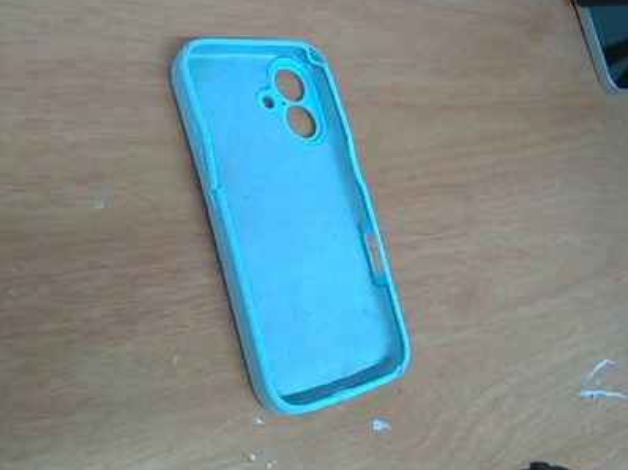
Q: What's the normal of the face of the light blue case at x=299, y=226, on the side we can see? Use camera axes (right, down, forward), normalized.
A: (0.60, -0.26, -0.75)
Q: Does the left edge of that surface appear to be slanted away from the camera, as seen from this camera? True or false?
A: False.
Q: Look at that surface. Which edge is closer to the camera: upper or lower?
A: Lower.
